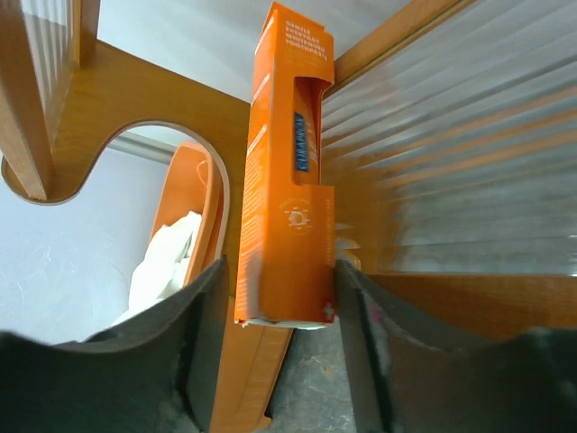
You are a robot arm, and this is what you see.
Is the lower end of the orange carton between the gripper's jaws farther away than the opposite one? No
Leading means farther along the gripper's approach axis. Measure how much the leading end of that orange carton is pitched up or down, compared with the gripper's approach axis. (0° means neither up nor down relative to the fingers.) Up by 22 degrees
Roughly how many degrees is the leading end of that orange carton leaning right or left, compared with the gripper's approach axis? Right by 2 degrees
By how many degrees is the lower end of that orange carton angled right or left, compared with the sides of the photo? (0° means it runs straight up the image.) Left by 2 degrees
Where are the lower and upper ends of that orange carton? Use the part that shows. (283, 327) and (293, 3)
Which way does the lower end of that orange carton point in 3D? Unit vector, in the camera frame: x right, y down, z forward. x=-0.03, y=0.95, z=-0.32
